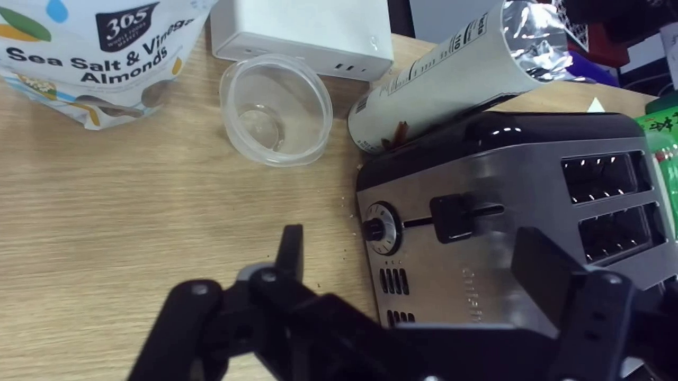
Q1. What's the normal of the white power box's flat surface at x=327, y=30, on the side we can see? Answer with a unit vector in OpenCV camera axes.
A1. x=0.50, y=-0.16, z=-0.85

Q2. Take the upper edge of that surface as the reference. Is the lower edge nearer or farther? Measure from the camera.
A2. Nearer

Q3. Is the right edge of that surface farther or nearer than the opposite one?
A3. Farther

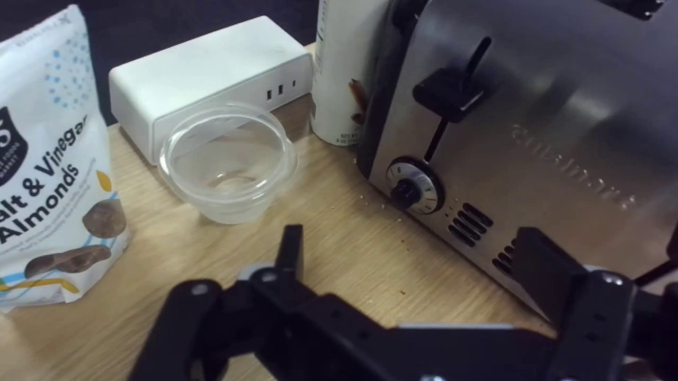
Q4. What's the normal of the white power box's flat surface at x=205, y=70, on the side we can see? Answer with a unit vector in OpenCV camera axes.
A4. x=0.11, y=-0.58, z=-0.81

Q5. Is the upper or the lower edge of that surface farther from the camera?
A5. Upper

